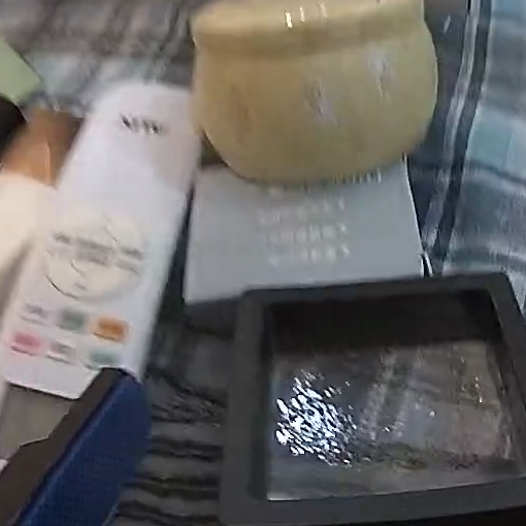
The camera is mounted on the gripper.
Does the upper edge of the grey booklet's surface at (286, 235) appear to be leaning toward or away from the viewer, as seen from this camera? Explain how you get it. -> Normal (right, down, forward): (-0.22, -0.52, -0.83)
Result: away from the viewer
